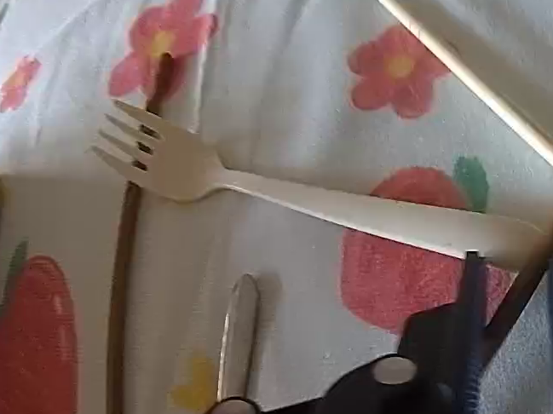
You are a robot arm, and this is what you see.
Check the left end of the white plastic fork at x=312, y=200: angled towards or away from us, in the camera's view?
Away
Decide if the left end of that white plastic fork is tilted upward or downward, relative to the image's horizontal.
Up
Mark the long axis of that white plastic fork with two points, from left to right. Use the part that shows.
x=93, y=138 and x=538, y=249
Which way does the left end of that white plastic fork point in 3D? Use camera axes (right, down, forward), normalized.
x=-0.81, y=-0.20, z=0.55
